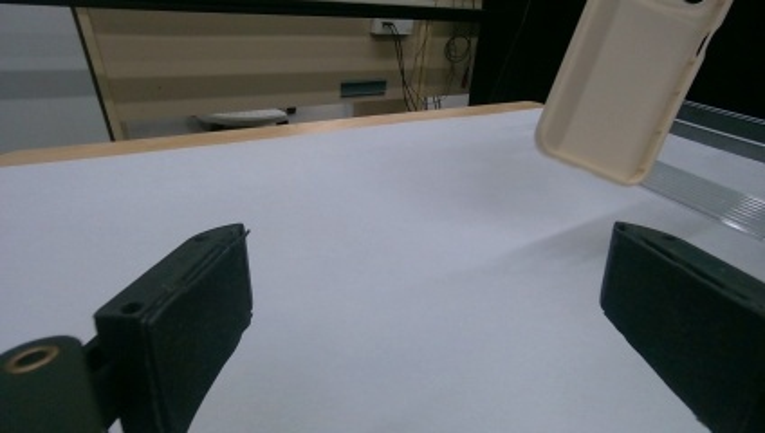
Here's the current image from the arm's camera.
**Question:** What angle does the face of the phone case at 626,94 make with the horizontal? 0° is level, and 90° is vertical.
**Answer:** 68°

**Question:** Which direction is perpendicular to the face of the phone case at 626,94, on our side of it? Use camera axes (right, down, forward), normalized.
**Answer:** x=-0.01, y=0.16, z=-0.99

